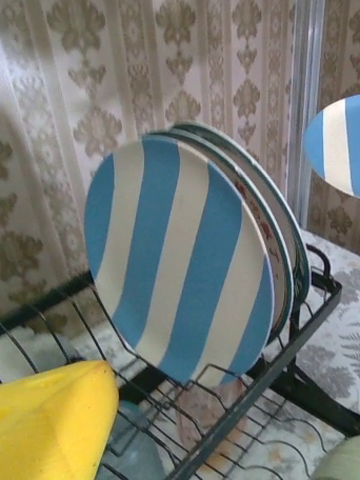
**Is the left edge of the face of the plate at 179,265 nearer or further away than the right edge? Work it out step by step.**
Normal (right, down, forward): [-0.73, 0.26, -0.63]
Result: further away

